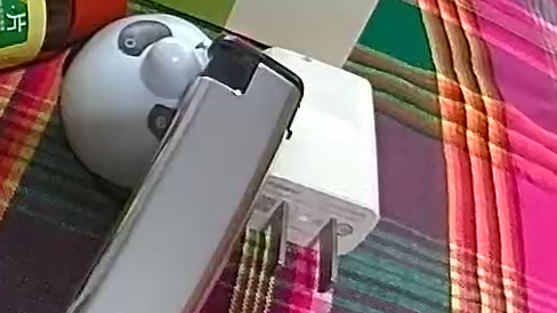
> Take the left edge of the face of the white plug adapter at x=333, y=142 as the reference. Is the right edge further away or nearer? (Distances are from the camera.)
further away
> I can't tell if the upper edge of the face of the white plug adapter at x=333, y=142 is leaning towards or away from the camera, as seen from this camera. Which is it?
away
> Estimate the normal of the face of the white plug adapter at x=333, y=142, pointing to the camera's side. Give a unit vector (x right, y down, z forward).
[0.44, -0.57, -0.69]
